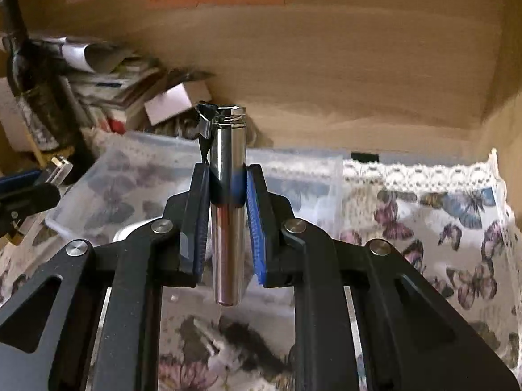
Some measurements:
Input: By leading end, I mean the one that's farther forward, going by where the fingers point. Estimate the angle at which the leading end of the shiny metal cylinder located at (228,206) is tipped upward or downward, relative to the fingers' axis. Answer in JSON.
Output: {"direction": "up", "degrees": 69}
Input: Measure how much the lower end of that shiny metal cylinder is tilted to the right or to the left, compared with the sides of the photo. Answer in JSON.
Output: {"direction": "none", "degrees": 0}
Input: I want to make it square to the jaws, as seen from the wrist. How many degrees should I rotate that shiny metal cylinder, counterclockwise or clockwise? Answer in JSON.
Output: {"turn": "none", "degrees": 0}
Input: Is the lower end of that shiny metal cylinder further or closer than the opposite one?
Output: Further
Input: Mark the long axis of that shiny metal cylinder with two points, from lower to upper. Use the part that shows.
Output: (228,306) and (227,105)
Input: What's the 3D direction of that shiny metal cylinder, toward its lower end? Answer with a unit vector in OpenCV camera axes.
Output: (0.00, 0.98, 0.21)
